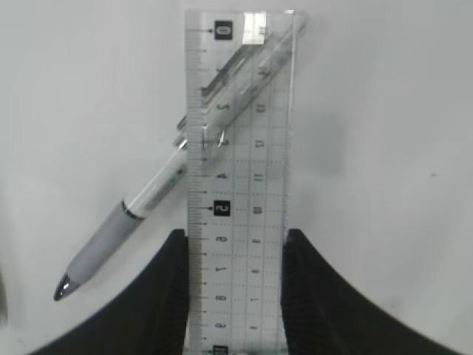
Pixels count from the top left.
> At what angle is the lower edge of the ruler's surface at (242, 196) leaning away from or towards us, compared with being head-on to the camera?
19 degrees away from us
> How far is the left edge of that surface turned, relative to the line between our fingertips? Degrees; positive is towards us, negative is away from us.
2
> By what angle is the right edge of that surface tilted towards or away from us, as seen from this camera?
4 degrees away from us
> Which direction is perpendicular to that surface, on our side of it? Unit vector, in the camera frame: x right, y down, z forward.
(0.05, 0.28, -0.96)
